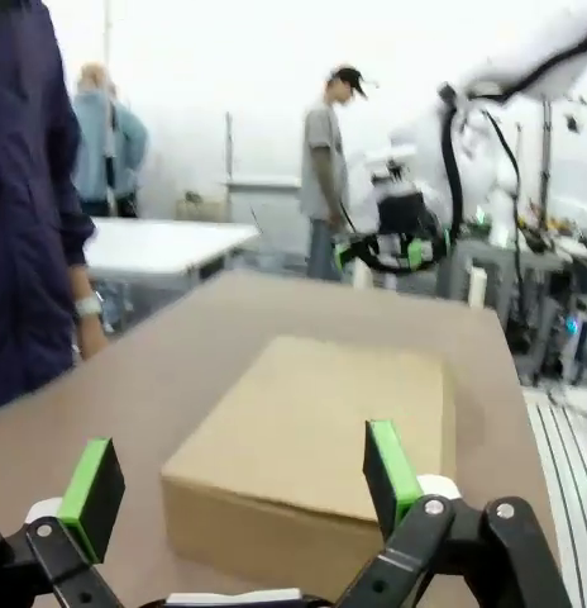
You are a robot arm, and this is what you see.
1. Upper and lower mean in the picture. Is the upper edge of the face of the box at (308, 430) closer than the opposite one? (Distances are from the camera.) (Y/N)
N
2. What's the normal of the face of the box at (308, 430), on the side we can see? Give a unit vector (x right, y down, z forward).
[0.04, -0.94, -0.34]
